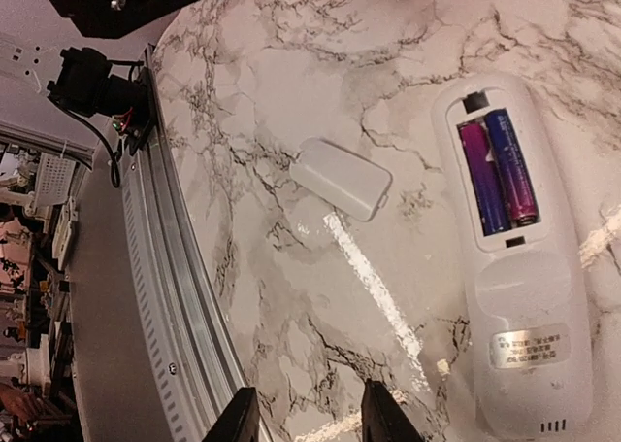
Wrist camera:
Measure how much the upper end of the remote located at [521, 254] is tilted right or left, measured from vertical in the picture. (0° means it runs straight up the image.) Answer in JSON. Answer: {"direction": "left", "degrees": 10}
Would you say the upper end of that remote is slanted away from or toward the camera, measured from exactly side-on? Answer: away
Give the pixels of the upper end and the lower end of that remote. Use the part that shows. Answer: [471, 77] and [532, 439]
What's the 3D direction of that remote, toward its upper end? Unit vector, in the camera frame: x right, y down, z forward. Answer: (-0.04, -0.95, 0.32)
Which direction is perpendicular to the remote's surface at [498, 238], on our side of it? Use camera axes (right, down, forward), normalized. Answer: (-0.63, -0.22, -0.74)
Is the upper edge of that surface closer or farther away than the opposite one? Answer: farther away
